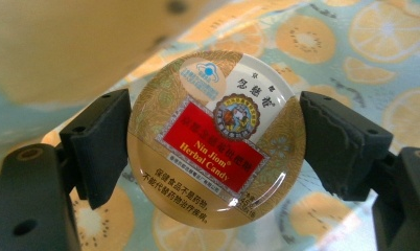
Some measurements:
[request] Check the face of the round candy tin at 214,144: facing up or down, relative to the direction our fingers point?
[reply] up
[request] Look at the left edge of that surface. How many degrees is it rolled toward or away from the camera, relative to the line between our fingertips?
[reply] toward by 3 degrees
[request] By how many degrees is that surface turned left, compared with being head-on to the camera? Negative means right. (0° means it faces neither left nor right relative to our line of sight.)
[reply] -7
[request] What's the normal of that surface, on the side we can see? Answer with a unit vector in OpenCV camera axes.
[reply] [0.10, 0.04, -0.99]
